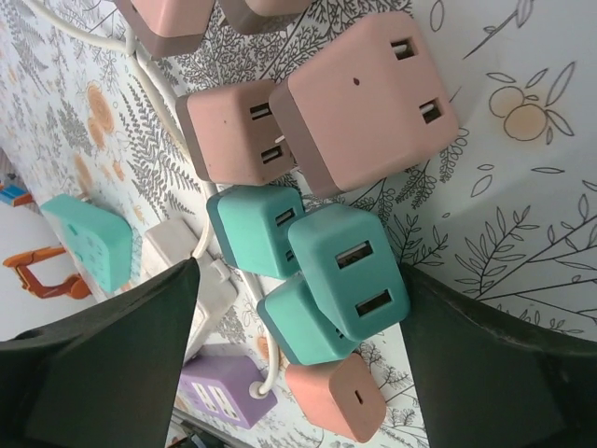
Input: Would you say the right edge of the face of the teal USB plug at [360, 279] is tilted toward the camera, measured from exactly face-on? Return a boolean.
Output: False
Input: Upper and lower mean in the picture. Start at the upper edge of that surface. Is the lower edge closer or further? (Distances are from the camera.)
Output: Further.
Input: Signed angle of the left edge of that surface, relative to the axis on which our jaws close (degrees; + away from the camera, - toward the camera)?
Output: -10
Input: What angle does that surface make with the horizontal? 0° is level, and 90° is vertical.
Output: 59 degrees.
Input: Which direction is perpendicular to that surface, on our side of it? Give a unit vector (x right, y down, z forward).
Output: (0.17, 0.08, -0.98)
